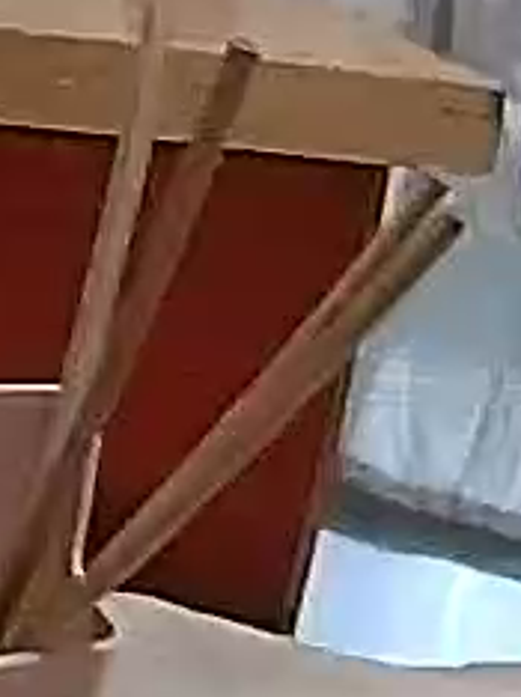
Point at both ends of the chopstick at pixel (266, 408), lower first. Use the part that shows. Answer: (68, 613) and (453, 194)
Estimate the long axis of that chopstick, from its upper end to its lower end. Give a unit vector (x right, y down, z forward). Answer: [-0.62, 0.66, 0.43]
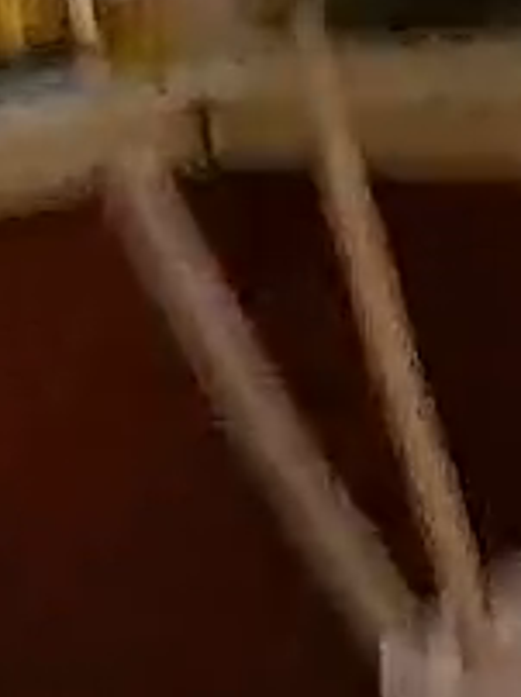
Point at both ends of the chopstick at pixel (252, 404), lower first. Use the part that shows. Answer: (400, 644) and (115, 158)
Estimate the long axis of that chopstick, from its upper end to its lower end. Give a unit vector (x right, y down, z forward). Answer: [0.52, 0.85, 0.12]
